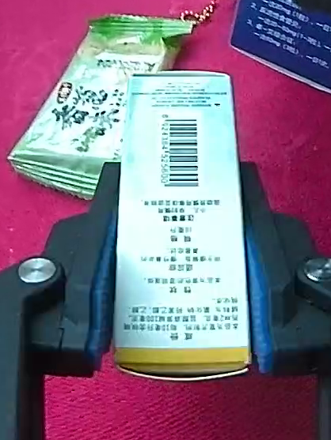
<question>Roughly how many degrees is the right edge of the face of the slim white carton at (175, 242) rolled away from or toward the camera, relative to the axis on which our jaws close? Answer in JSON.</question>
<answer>{"direction": "none", "degrees": 0}</answer>
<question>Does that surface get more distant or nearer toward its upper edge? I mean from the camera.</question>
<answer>More distant.</answer>
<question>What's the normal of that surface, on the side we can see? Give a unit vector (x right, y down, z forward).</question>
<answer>x=-0.01, y=-0.38, z=-0.92</answer>
